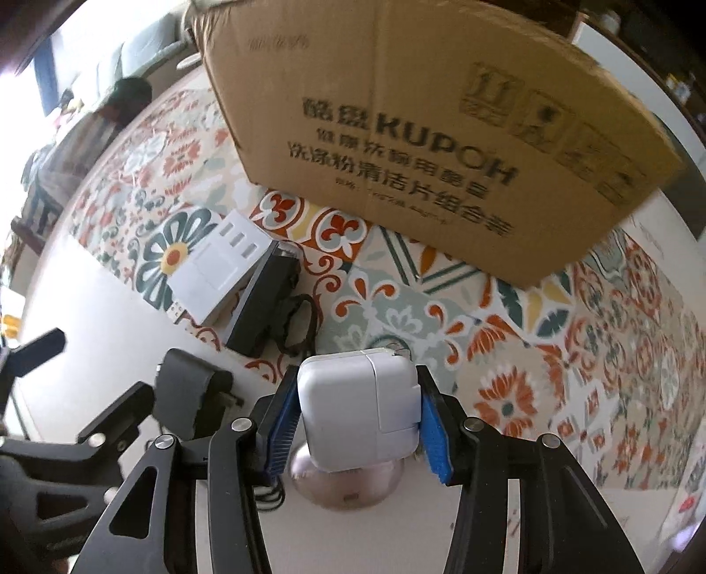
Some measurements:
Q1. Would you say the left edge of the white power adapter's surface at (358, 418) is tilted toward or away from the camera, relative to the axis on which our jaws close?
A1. toward the camera

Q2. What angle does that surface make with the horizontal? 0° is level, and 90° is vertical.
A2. 16°

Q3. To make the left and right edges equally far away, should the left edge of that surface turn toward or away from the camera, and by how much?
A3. turn it away from the camera by 11°

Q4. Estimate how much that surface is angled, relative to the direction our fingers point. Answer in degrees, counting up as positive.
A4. 19

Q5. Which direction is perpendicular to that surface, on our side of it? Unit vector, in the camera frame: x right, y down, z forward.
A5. [0.16, -0.13, -0.98]

